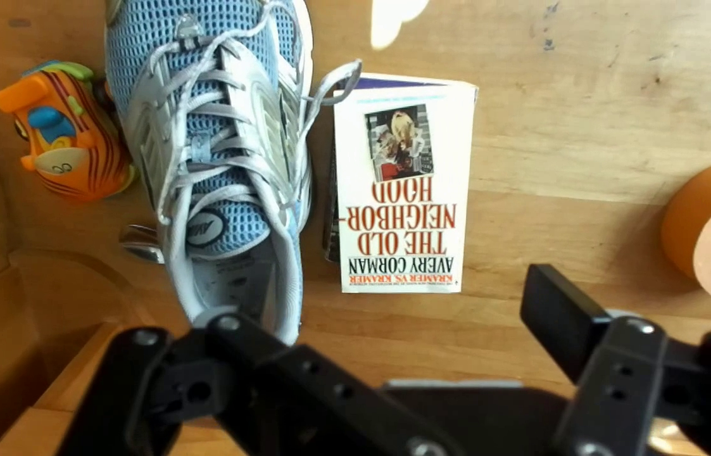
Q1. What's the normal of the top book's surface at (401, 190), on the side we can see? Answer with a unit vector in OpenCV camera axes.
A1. x=0.00, y=0.40, z=-0.92

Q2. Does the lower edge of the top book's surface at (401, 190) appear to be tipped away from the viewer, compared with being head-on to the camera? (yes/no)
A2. Yes

